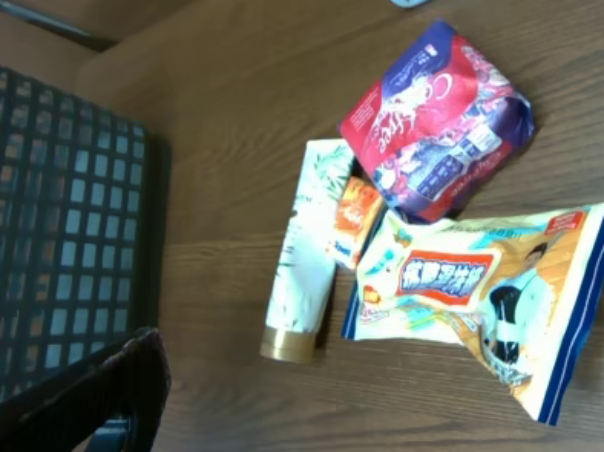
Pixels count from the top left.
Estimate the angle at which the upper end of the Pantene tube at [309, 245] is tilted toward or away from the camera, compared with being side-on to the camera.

Away from the camera by 3°.

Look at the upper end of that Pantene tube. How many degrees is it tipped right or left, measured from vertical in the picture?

Right by 11°.

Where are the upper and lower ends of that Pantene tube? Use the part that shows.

[330, 137] and [287, 361]

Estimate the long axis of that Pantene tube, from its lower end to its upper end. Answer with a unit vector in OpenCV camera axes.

x=0.18, y=-0.98, z=0.08

